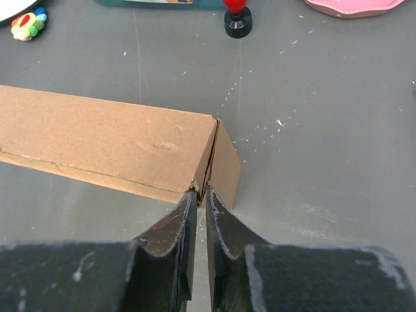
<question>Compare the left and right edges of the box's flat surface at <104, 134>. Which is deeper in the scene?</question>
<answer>Left.</answer>
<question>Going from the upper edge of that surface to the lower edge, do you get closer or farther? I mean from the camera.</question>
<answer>Closer.</answer>
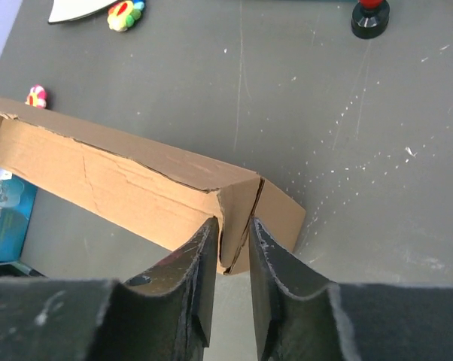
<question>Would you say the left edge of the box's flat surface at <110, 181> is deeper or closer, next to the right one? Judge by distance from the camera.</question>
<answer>Deeper.</answer>
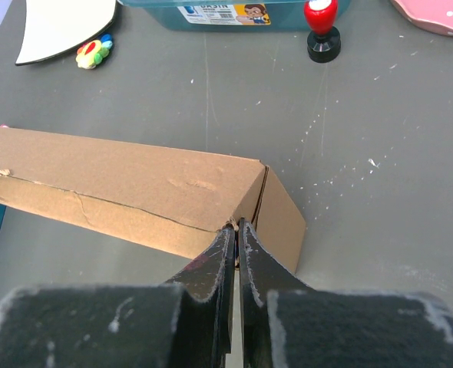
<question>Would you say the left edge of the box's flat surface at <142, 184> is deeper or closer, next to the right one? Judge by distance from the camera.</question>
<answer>Deeper.</answer>
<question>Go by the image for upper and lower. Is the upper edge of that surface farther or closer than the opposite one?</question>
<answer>Farther.</answer>
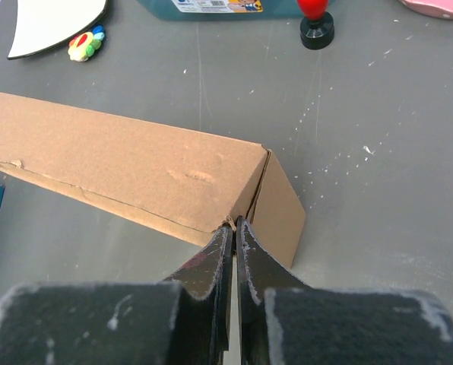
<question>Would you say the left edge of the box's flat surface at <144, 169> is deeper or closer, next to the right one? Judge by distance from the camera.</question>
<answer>Deeper.</answer>
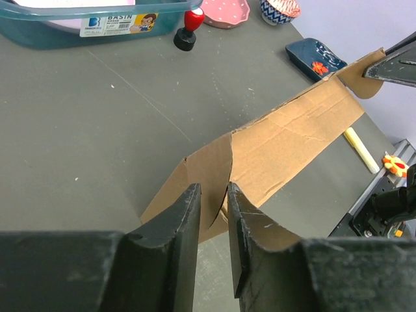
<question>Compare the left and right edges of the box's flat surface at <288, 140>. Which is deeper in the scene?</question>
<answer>Right.</answer>
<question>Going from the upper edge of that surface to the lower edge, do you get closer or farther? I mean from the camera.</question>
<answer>Closer.</answer>
